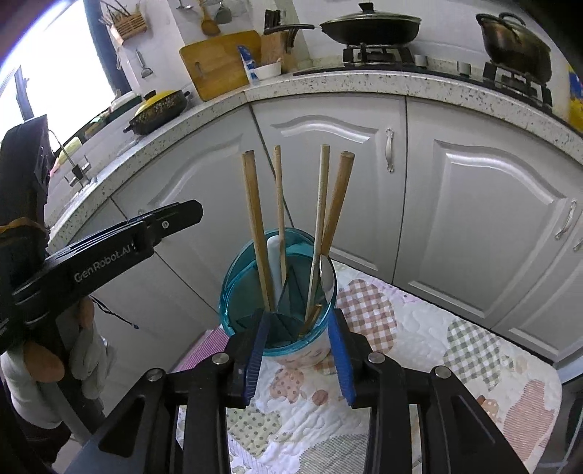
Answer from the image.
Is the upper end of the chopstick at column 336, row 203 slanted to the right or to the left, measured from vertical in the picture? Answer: to the right
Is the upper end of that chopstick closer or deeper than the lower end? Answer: closer
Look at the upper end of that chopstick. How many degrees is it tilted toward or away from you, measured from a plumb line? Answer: toward me by 4°
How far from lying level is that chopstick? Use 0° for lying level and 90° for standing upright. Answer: 72°
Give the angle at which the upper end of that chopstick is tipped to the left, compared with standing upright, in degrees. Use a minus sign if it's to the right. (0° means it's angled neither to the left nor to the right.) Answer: -18
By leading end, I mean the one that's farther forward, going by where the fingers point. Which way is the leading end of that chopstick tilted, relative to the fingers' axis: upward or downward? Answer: downward
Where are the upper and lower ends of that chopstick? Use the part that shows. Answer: column 349, row 151 and column 323, row 254
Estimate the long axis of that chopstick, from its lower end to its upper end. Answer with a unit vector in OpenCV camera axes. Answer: [0.05, -0.66, -0.75]
